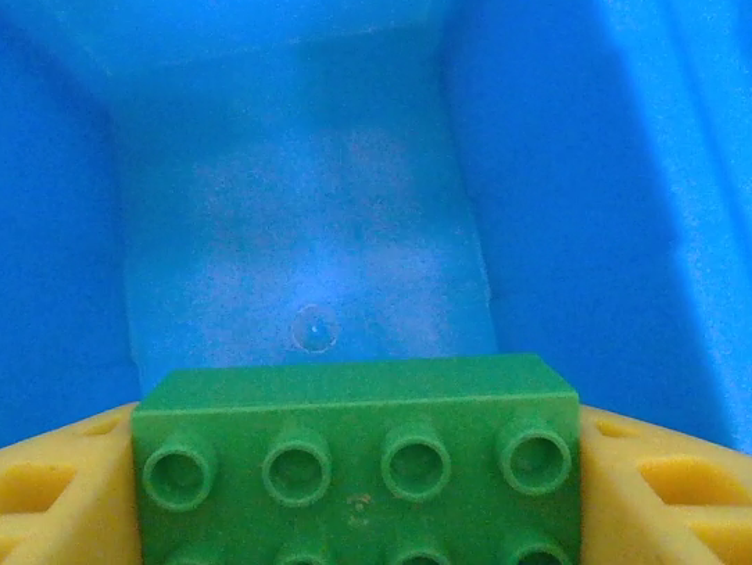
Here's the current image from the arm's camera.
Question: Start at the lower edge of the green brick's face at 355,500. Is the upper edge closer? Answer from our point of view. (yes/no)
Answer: Yes

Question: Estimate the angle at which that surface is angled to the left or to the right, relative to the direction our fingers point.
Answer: 0 degrees

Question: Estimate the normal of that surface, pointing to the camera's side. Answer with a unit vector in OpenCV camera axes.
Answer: [0.04, 0.15, -0.99]

